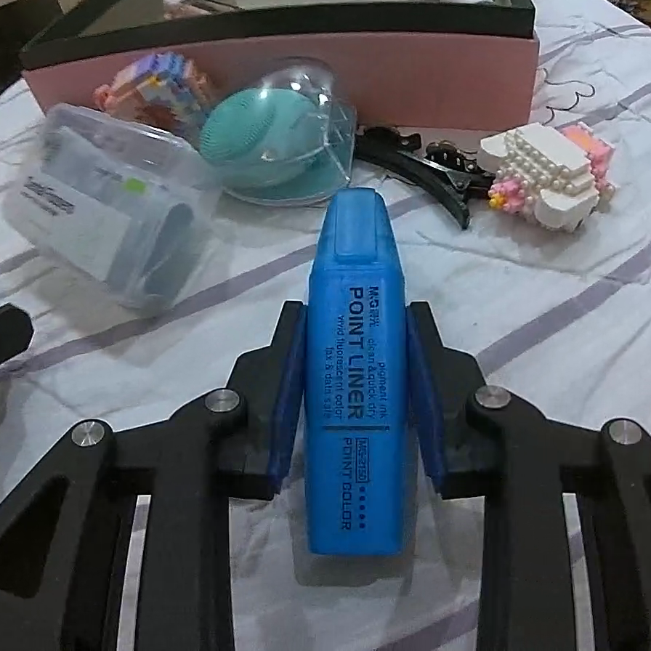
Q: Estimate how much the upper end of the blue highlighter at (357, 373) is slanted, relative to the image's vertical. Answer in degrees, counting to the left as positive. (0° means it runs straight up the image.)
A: 1
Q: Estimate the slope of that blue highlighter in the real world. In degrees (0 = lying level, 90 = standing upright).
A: 2 degrees
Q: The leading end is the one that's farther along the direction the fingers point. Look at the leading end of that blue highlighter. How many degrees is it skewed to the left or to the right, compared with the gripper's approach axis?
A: 0 degrees
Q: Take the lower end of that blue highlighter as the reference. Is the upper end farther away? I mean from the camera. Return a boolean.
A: true
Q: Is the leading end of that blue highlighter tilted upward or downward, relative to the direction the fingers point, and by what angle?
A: upward by 35 degrees
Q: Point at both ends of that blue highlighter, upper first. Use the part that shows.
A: (354, 188) and (358, 555)
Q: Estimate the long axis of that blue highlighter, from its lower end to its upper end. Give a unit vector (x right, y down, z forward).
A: [0.03, -0.91, 0.42]
